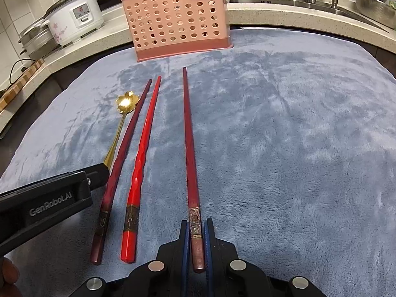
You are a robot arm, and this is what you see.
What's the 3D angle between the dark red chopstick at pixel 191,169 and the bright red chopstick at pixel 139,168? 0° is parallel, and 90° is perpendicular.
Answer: 2°
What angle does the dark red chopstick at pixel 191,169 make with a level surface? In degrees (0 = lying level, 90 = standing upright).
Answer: 1°
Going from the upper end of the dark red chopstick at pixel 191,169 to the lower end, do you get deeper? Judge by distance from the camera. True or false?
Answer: False
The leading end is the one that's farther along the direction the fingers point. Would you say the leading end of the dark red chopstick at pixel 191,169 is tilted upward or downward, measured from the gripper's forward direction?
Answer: Up
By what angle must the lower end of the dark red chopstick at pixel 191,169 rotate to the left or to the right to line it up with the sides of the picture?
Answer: Turn it left by 4°
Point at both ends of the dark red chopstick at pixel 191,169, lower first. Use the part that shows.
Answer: 199,272 and 184,67
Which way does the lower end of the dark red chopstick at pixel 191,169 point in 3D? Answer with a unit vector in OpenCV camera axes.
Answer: x=0.08, y=0.70, z=-0.71
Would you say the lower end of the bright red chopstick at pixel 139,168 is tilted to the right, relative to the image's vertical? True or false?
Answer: False
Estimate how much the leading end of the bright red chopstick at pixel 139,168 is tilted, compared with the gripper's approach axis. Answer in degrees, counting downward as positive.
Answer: -39
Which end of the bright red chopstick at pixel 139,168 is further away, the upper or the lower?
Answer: Upper
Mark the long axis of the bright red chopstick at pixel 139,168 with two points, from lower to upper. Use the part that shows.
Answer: 127,262 and 160,76
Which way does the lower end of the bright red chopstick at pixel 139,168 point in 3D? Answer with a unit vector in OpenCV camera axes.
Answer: x=0.04, y=0.71, z=-0.70
